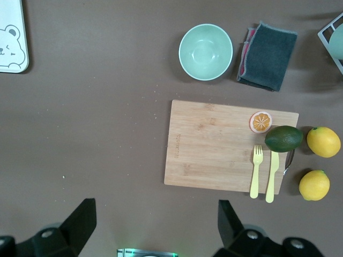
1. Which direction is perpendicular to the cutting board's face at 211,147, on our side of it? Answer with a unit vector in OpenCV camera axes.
(-0.03, 0.25, -0.97)
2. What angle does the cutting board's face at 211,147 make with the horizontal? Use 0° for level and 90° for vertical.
1°
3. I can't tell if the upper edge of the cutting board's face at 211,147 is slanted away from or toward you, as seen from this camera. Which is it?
toward
